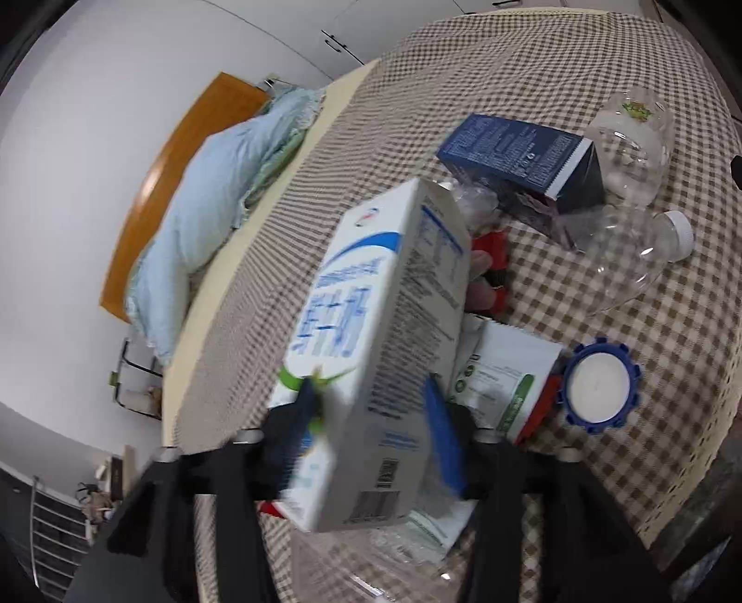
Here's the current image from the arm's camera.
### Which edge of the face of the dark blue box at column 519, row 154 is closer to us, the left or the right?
Right.

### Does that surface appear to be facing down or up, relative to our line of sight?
Up.

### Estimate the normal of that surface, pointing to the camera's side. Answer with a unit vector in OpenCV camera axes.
x=-0.69, y=-0.34, z=-0.63

